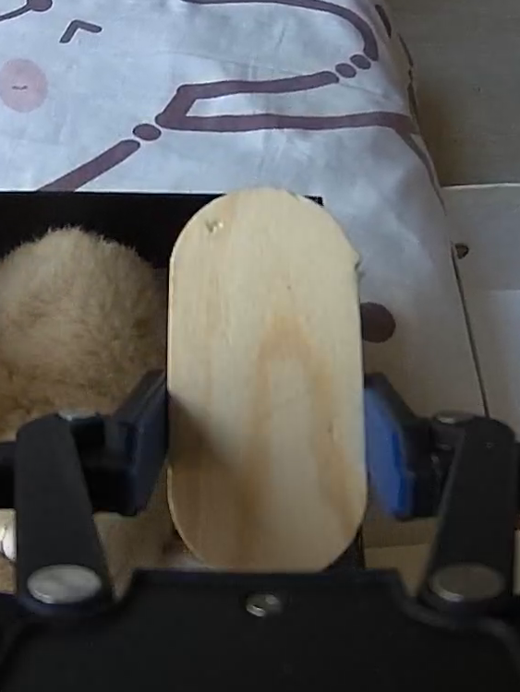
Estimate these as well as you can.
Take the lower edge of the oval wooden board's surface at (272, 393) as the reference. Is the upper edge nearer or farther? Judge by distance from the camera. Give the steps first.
Normal (right, down, forward): [-0.01, -0.22, -0.97]
Result: Farther.

